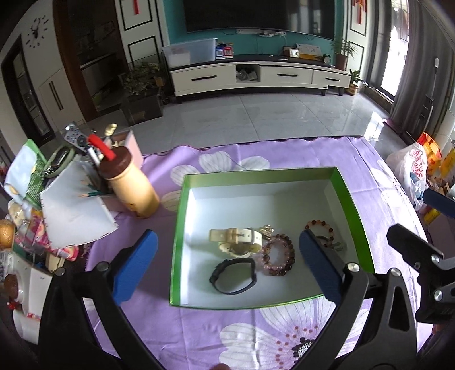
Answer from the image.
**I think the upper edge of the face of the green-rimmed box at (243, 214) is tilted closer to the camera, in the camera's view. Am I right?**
No.

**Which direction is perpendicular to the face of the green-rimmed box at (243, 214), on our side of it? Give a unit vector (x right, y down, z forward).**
x=-0.07, y=-0.61, z=-0.79

